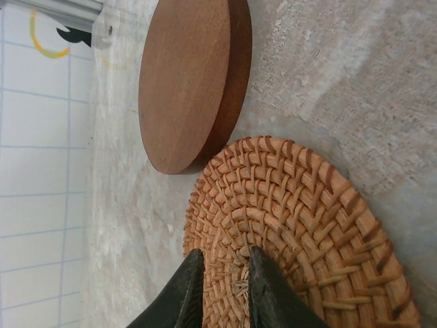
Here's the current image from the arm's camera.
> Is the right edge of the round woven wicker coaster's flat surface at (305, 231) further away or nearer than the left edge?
nearer
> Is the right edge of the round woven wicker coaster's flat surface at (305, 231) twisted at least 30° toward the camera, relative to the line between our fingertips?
yes
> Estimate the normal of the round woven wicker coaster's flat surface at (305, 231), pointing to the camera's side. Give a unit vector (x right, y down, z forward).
(-0.82, -0.01, -0.57)
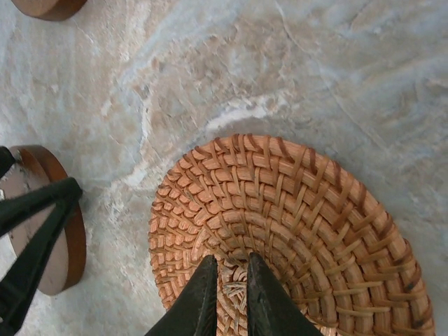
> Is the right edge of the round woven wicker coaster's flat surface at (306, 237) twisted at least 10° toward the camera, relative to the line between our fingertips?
yes
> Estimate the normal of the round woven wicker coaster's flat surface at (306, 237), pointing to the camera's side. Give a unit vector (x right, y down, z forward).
(-0.59, 0.13, -0.80)
